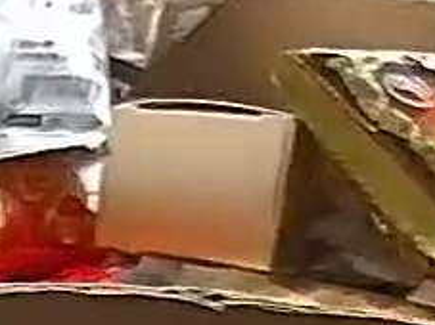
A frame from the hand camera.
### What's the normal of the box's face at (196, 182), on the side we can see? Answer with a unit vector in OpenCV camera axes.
x=-0.46, y=-0.02, z=-0.89

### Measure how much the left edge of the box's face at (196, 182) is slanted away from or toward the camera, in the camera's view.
away from the camera by 28 degrees

